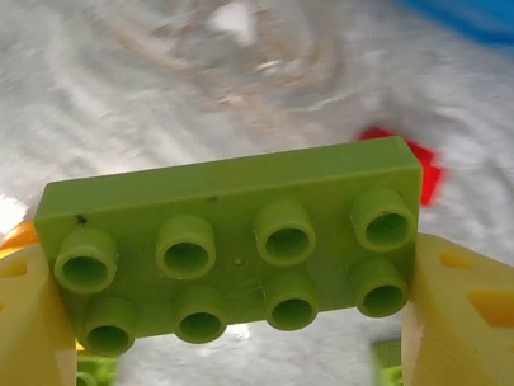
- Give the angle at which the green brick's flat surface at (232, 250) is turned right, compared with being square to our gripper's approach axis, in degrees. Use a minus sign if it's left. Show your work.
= Normal (right, down, forward): x=0.11, y=0.53, z=-0.84
Fingers: x=-0.05, y=-0.61, z=0.79
Result: 3
